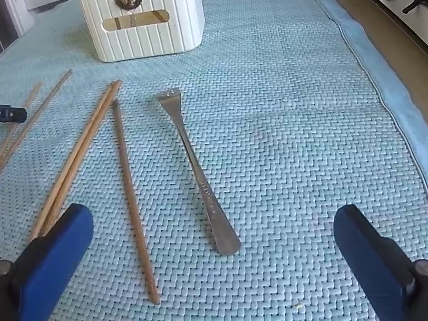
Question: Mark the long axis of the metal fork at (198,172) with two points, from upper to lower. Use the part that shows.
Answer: (165,90) and (232,253)

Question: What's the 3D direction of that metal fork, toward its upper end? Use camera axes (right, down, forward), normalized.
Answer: (-0.32, -0.66, 0.68)

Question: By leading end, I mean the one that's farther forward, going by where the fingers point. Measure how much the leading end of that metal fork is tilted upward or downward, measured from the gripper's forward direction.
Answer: Upward by 21°.

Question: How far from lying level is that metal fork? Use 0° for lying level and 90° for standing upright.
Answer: 2°.

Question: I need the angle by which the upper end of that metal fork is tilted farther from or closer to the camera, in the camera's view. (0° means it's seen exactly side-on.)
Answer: Farther from the camera by 47°.

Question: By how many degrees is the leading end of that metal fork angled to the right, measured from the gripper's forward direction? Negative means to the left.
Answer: -19

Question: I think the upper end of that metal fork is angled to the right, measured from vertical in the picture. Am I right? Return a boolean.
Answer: False

